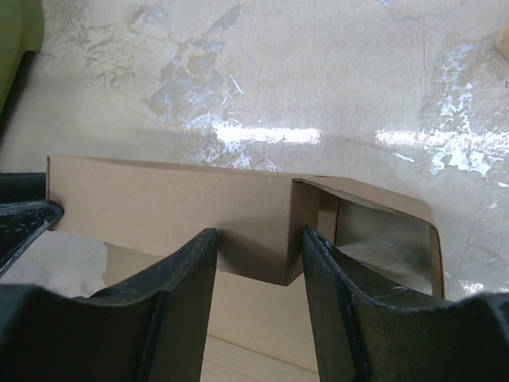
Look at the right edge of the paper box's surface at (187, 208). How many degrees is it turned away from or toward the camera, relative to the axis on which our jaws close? Toward the camera by 26°
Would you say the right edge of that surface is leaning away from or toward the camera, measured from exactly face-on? Toward the camera
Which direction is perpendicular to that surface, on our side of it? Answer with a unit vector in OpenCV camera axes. [-0.46, 0.04, -0.89]
